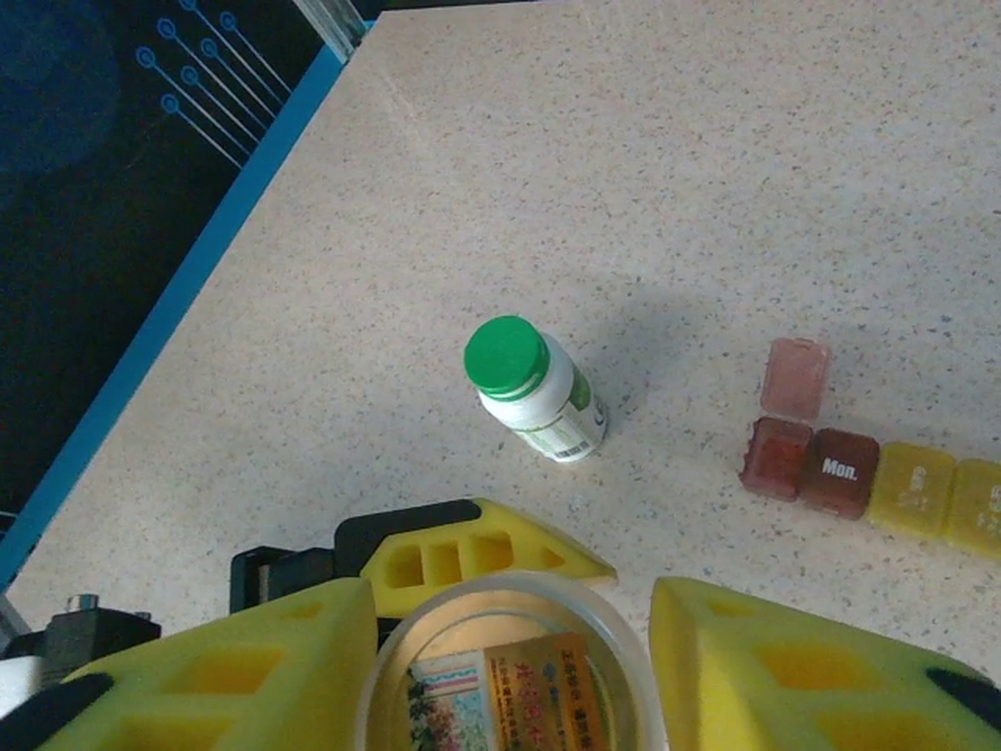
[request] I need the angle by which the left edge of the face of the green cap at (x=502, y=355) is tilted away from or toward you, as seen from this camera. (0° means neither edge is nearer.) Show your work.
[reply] Normal (right, down, forward): (-0.40, -0.36, -0.84)
Result: Away by 26°
